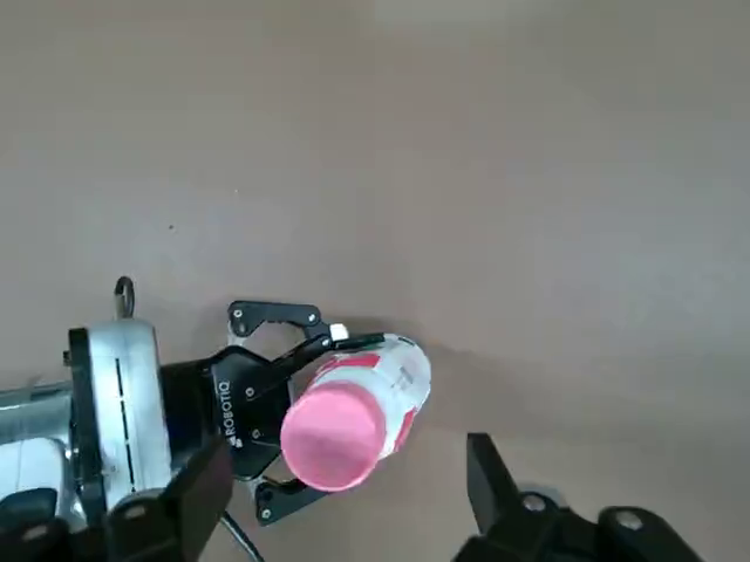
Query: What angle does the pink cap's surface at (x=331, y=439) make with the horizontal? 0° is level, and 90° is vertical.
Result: 2°
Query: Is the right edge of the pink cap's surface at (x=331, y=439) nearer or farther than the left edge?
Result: nearer
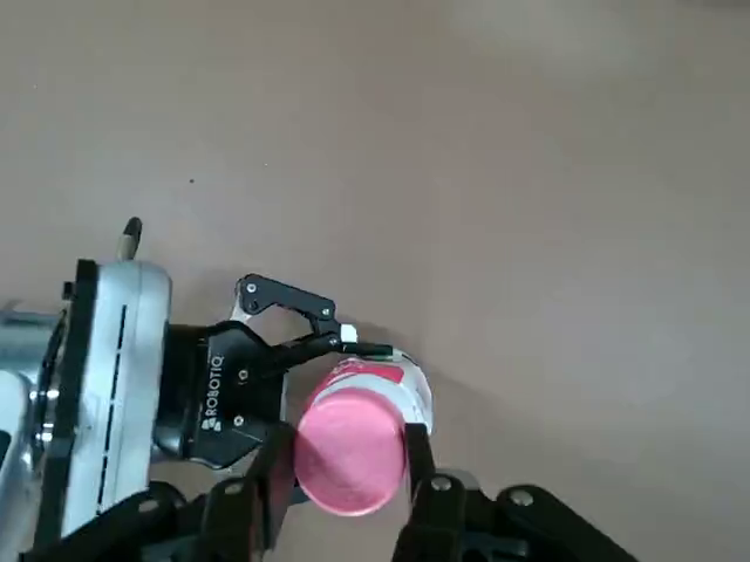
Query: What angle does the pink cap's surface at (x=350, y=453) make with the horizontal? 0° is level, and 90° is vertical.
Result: 4°
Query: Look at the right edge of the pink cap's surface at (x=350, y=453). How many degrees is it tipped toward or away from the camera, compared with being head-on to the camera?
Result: 5° toward
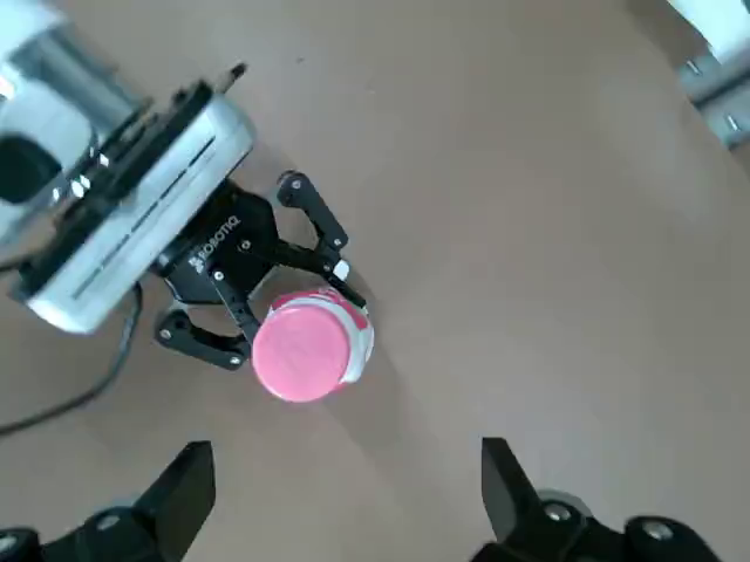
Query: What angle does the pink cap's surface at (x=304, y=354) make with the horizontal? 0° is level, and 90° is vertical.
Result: 2°
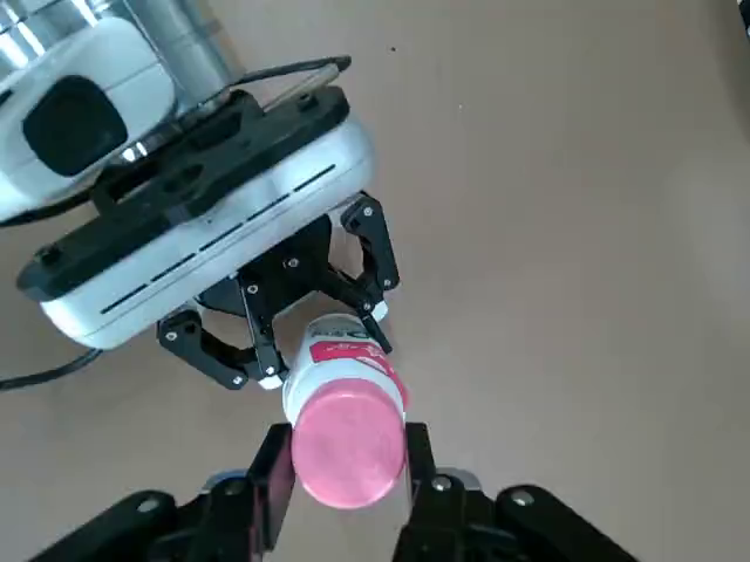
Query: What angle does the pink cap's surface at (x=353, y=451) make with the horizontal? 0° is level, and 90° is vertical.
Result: 7°
